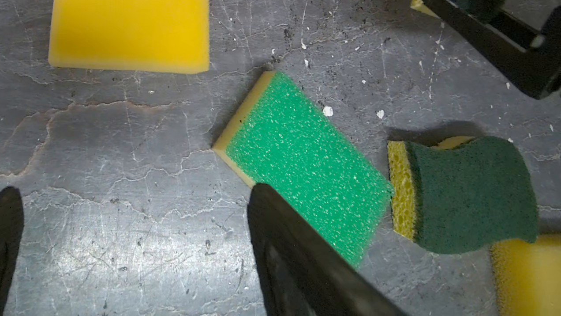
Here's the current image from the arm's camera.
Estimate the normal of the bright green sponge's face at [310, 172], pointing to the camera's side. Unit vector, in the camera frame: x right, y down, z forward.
[0.61, 0.13, -0.79]

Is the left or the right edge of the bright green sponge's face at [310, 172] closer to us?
the left edge

